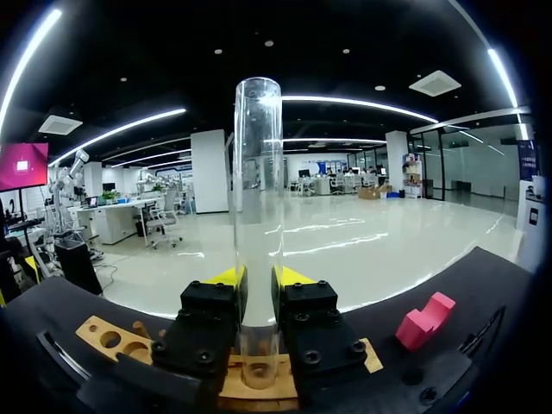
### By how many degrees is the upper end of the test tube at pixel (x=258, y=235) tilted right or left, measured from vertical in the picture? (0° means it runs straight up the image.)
1° left

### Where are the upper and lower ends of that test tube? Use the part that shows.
(x=258, y=77) and (x=262, y=388)

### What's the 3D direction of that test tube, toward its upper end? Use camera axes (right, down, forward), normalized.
[-0.01, -1.00, 0.04]

